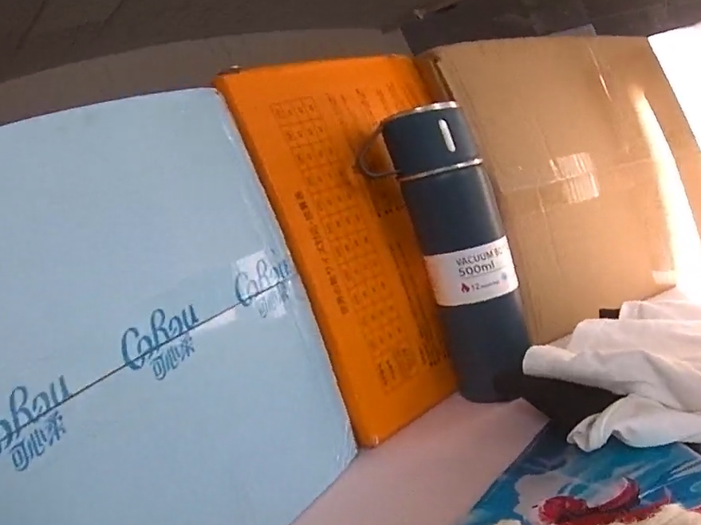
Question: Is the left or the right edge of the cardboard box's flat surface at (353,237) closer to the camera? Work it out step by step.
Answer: Normal (right, down, forward): x=0.64, y=-0.16, z=-0.75
Result: left

